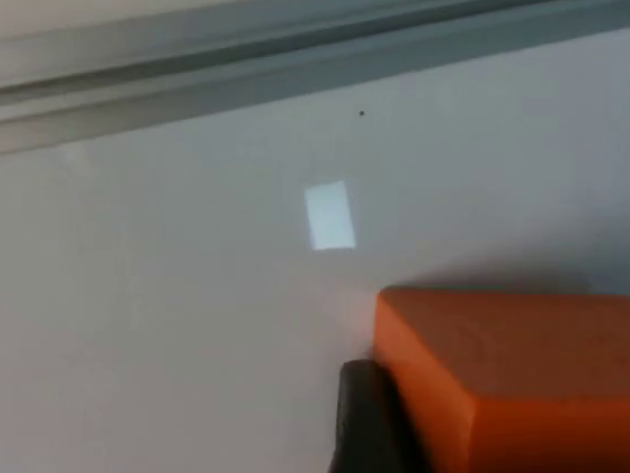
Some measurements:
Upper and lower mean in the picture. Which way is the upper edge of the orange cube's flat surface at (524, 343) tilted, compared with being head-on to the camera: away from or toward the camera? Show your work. Normal (right, down, forward): x=0.03, y=-0.99, z=-0.14
Result: Away.
